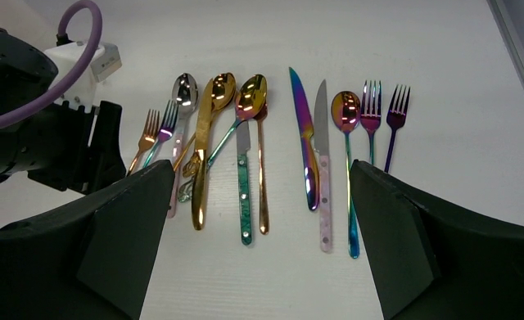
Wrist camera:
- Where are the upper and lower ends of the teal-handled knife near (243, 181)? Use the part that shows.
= (241, 121) and (246, 245)
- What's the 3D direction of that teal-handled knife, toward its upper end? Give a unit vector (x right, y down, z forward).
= x=-0.06, y=-0.92, z=0.40
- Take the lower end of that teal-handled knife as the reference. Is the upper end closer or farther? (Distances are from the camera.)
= Farther.
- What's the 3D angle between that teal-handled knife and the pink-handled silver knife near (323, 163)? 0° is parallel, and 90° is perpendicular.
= 7 degrees.
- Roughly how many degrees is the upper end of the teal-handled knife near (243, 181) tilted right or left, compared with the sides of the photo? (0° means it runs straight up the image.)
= 2 degrees left.
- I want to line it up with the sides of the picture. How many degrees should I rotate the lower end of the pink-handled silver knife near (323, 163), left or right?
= Turn it 3 degrees left.
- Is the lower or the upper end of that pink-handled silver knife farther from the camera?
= The upper end.
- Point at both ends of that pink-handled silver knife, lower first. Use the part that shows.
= (327, 251) and (319, 80)
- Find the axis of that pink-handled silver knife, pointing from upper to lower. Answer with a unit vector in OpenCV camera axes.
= x=-0.04, y=0.93, z=-0.36
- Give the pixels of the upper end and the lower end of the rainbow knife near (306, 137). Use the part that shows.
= (295, 66) and (316, 210)
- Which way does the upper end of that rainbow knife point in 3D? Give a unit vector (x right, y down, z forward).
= x=-0.06, y=-0.92, z=0.38
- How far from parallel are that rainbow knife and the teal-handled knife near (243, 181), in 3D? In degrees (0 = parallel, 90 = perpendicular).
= 1 degree.
